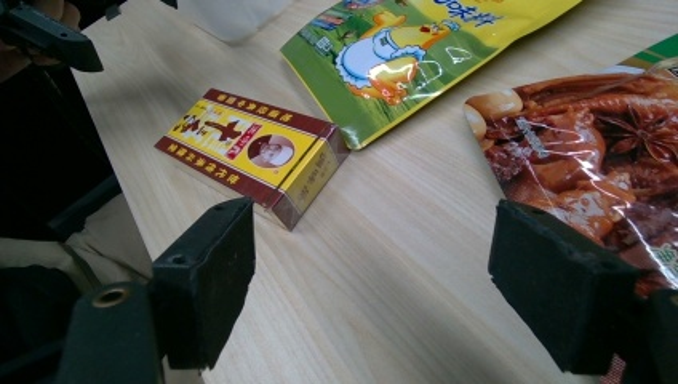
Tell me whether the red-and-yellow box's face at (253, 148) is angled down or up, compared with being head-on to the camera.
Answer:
up
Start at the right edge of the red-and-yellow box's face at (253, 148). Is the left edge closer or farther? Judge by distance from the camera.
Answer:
farther
